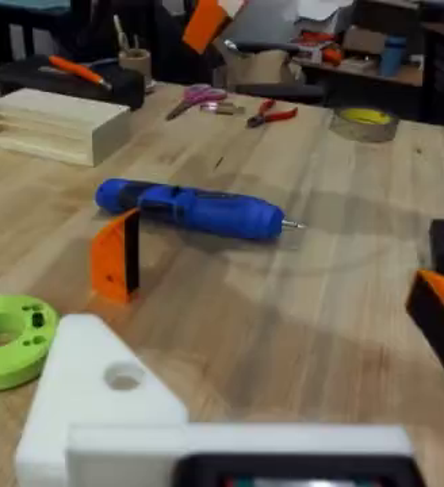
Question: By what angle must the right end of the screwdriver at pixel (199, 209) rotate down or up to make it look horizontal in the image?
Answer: turn it 12 degrees up

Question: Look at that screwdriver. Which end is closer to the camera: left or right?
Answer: right

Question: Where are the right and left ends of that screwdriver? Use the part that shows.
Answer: (303, 230) and (96, 188)

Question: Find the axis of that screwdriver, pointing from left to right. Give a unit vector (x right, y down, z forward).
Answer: x=0.96, y=0.21, z=-0.19

